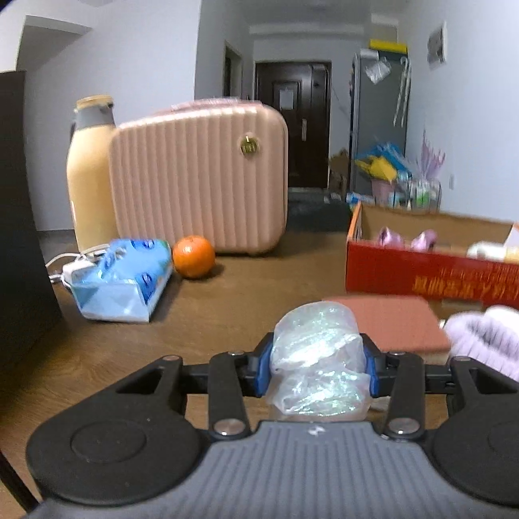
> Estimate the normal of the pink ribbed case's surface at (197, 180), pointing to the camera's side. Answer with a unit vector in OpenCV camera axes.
x=-0.15, y=0.41, z=-0.90
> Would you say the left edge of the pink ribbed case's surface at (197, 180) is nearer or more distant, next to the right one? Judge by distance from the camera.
More distant.
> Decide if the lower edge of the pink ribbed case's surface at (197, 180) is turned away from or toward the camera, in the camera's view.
Away.
